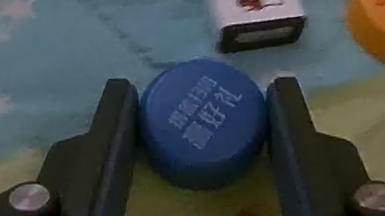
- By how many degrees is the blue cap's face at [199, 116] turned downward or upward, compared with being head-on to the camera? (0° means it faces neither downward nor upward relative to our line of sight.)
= Upward by 23 deg.
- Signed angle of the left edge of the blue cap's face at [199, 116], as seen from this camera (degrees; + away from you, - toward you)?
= -1
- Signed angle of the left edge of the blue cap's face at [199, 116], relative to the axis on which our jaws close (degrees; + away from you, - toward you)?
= -1
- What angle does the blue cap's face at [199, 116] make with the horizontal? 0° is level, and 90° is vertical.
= 9 deg.
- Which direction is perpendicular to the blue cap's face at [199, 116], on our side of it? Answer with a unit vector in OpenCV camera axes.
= x=0.00, y=-0.41, z=-0.91
